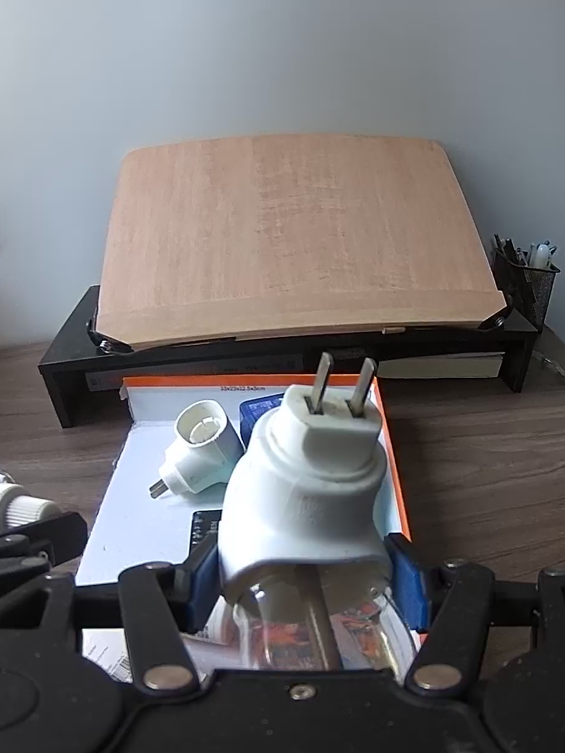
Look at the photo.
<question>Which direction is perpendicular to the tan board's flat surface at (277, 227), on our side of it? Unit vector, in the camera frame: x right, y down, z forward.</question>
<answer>(0.02, -0.37, -0.93)</answer>
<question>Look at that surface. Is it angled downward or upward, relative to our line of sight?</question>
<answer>Upward.</answer>
